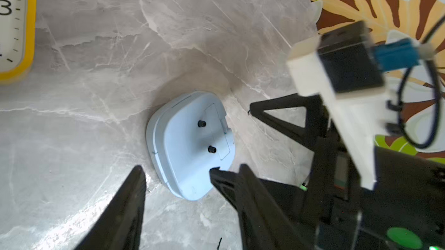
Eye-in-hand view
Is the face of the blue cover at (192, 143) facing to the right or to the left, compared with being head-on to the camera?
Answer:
To the right
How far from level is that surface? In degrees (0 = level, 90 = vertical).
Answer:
2 deg
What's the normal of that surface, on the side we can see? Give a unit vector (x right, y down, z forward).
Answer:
x=0.71, y=0.06, z=-0.71
